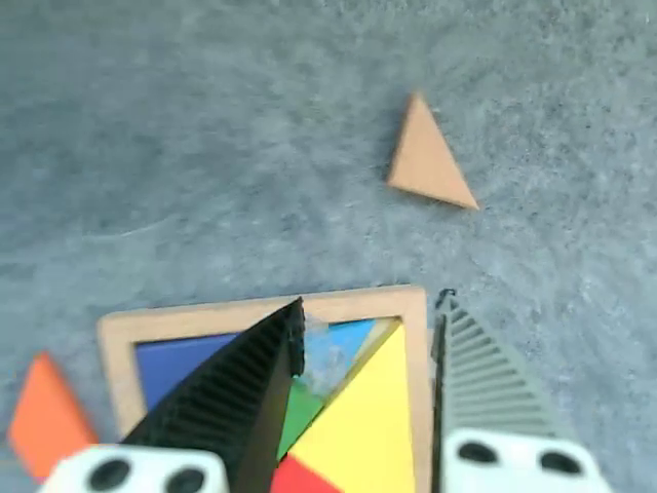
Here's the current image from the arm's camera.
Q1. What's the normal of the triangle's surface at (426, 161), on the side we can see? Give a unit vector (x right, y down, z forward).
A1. [0.05, 0.19, -0.98]

